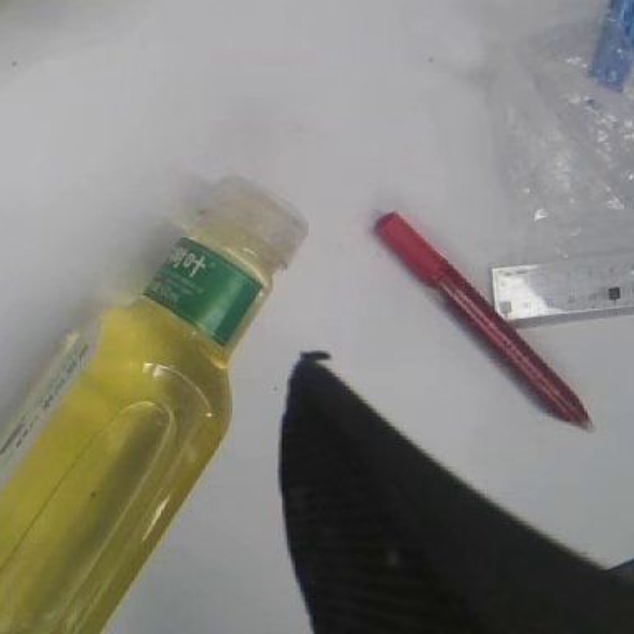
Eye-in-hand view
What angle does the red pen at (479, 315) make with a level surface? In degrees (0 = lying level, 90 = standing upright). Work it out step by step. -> Ends: upper (382, 216); lower (587, 428)
Axis, lower to upper (right, down, forward): (-0.65, -0.68, -0.35)
Up: (0.39, 0.11, -0.92)
Result: 0 degrees
